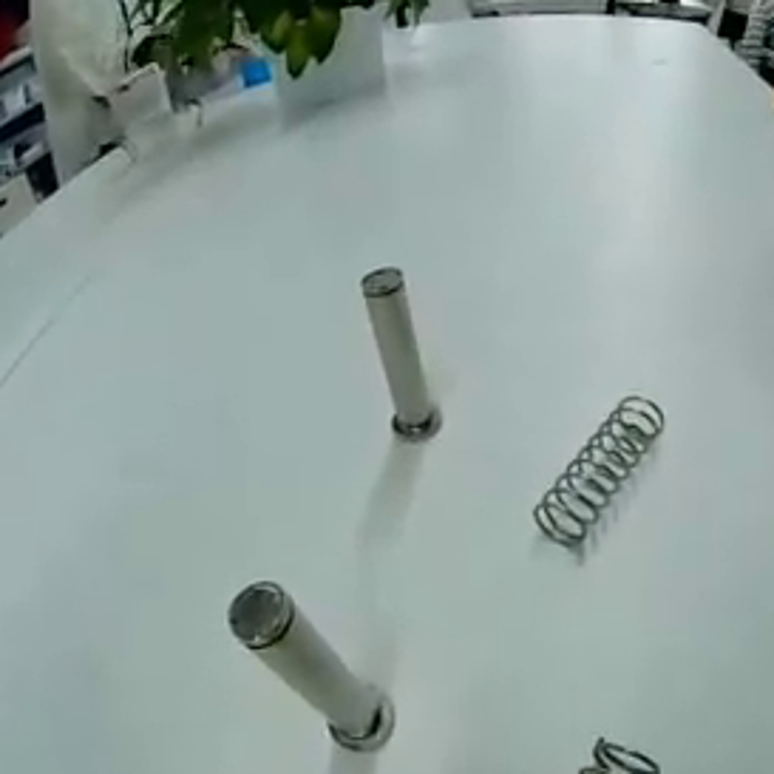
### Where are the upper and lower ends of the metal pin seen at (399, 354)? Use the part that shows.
(379, 269) and (422, 440)

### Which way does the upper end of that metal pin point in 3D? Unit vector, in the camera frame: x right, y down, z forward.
[-0.24, -0.74, -0.63]

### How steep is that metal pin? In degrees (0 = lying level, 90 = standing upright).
89 degrees.

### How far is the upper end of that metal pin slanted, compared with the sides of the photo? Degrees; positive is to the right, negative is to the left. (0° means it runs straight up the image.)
-14

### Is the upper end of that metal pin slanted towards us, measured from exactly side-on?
Yes.

